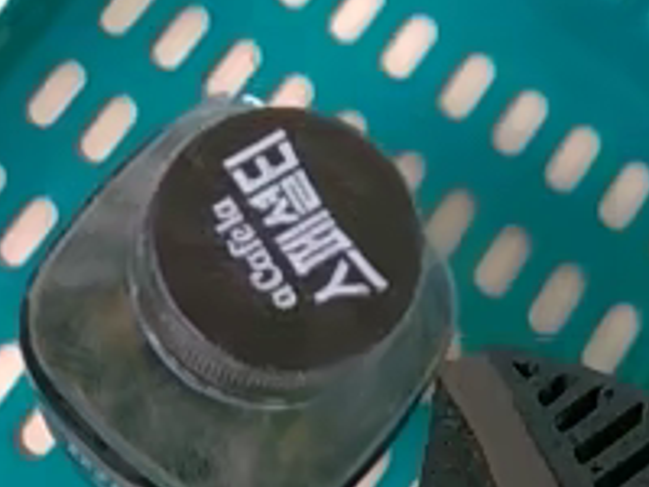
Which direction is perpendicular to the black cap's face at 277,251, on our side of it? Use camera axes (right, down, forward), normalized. (0.21, -0.27, -0.94)
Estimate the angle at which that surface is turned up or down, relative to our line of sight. Up by 16 degrees.
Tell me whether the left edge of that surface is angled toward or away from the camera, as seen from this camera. Toward.
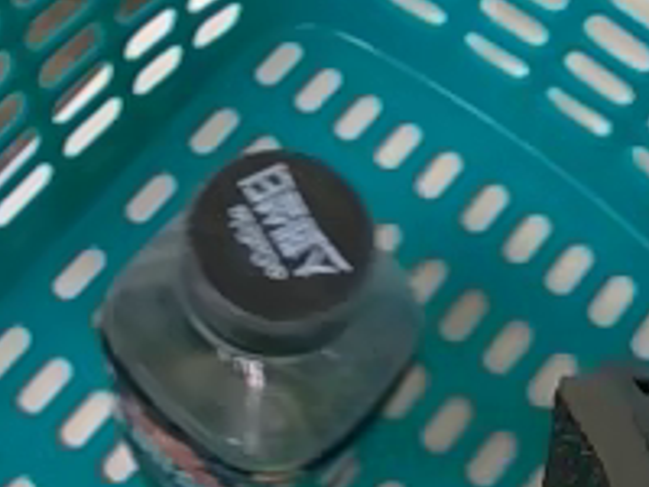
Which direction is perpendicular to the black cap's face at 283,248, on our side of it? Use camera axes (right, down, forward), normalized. (0.14, -0.42, -0.90)
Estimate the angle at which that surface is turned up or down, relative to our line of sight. Up by 25 degrees.
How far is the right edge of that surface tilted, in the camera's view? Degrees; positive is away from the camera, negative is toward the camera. 7
